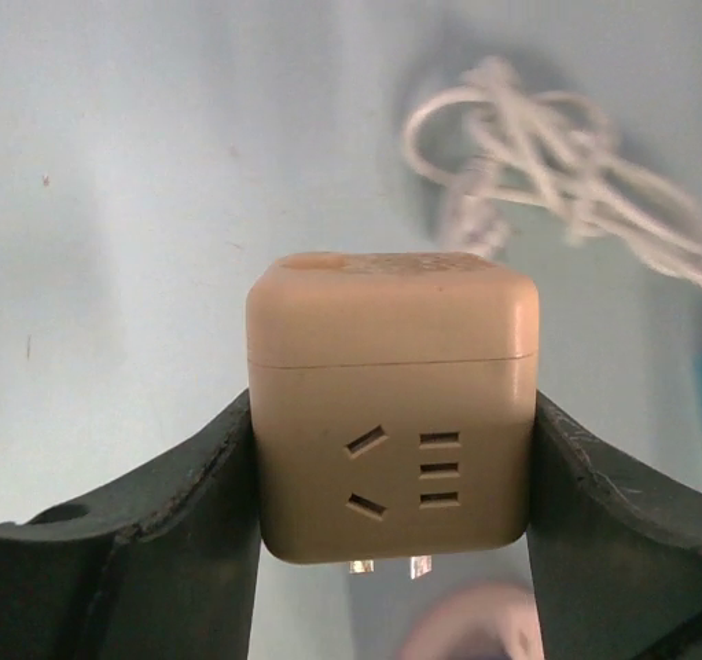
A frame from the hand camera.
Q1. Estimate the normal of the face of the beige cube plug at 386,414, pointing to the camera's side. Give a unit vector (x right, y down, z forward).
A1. x=-0.01, y=0.17, z=-0.99

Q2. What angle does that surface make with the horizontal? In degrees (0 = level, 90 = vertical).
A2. 19°

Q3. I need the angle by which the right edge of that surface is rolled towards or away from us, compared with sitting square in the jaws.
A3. 5° away from us

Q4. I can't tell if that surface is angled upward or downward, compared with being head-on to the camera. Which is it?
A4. Downward

